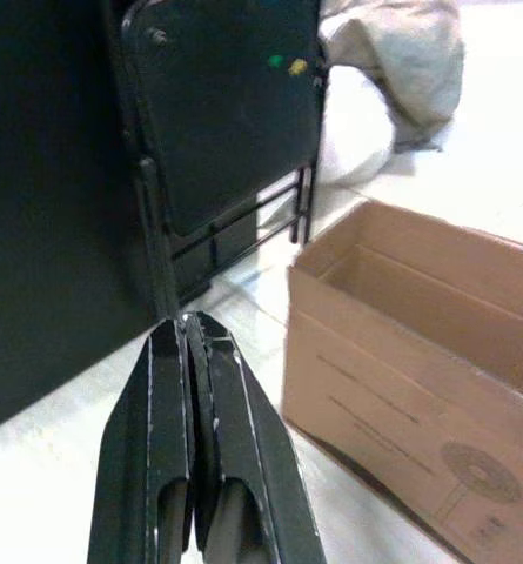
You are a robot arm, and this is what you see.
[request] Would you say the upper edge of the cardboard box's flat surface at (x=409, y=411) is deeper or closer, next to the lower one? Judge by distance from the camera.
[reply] Closer.
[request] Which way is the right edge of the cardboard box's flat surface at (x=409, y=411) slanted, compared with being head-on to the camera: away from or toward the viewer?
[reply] Toward.
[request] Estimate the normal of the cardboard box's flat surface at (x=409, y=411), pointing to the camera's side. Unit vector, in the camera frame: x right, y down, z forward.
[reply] (-0.66, 0.57, -0.49)
